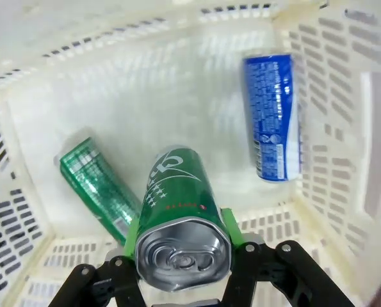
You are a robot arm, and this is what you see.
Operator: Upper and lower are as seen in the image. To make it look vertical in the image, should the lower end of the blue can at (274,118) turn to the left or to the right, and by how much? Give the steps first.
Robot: Ends: lower (278,181); upper (266,55)
Result: Turn it 5 degrees to the left
